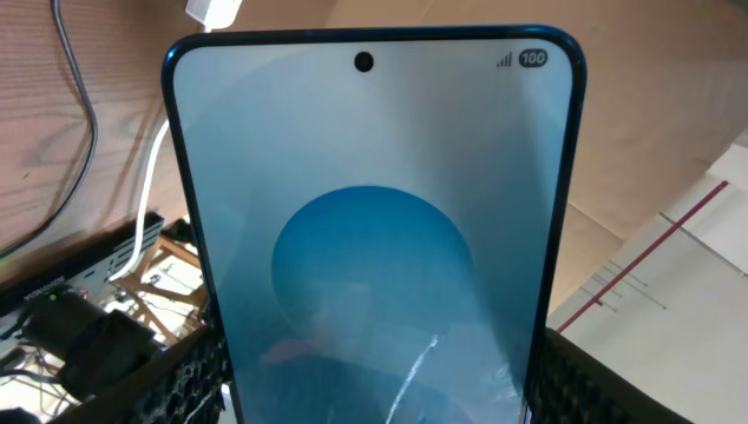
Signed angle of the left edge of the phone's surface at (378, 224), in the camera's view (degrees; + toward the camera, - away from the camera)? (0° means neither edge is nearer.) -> -3
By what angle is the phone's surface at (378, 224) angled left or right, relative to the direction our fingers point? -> left by 3 degrees
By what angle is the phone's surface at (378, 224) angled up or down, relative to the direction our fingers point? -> up by 7 degrees
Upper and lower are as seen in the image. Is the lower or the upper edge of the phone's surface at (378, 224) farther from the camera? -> lower
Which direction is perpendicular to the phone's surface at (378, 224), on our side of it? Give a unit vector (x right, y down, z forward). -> [-0.06, 0.32, -0.94]
